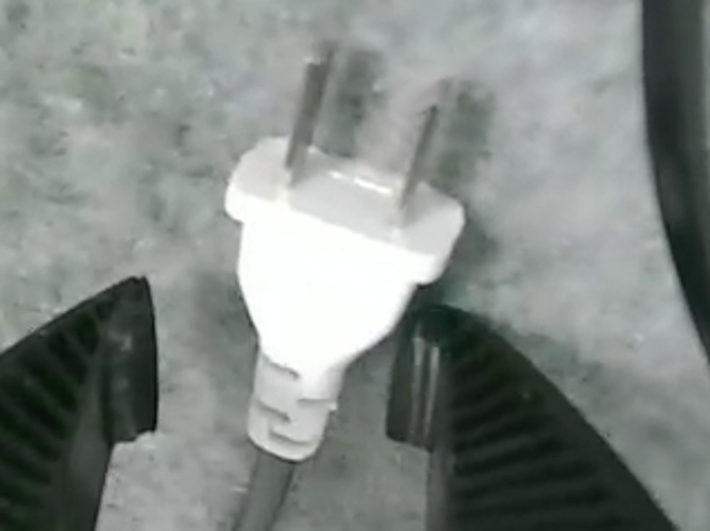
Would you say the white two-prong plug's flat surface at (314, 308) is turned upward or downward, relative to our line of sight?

Down.

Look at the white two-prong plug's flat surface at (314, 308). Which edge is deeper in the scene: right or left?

Left.

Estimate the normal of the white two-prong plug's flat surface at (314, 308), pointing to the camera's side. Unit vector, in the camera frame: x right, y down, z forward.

(-0.20, 0.58, -0.79)

